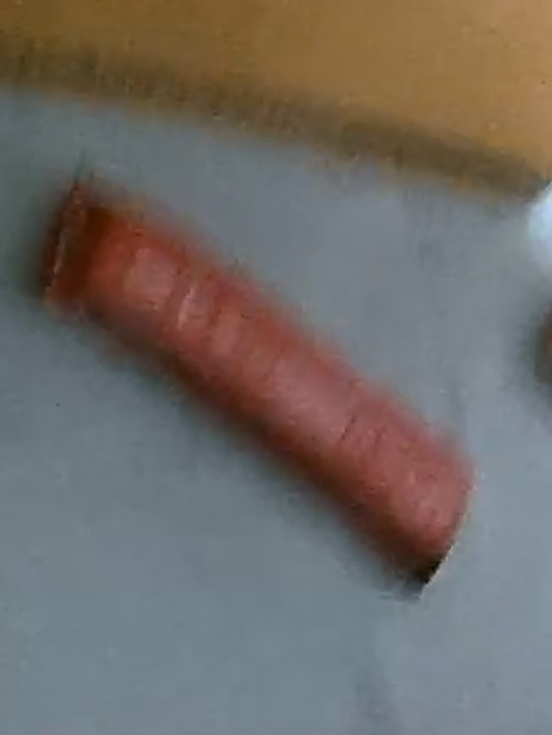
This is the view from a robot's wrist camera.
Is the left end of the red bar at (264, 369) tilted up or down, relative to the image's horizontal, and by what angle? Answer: up by 39 degrees
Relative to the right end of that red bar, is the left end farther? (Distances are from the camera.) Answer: nope
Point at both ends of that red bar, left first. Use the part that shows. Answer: (57, 212) and (459, 538)
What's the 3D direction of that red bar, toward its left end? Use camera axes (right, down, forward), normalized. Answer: [-0.77, -0.60, -0.23]
